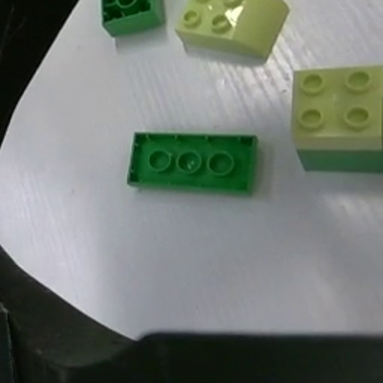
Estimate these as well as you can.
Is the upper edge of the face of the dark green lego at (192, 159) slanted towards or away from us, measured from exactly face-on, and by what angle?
19° away
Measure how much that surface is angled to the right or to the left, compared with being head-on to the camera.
15° left
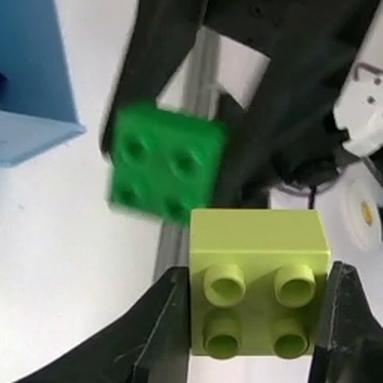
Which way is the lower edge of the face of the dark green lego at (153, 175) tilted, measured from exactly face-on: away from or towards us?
Away
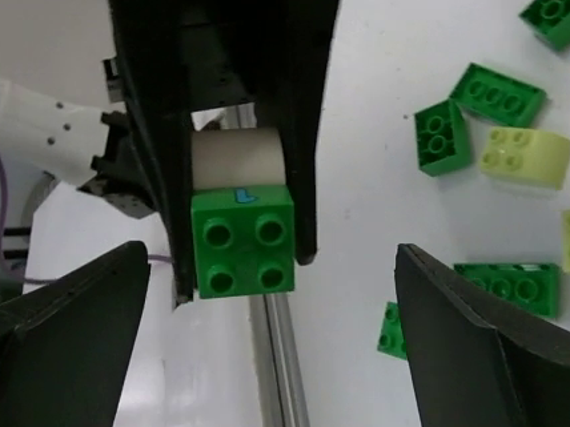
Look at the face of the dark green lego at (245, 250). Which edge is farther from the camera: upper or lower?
Lower
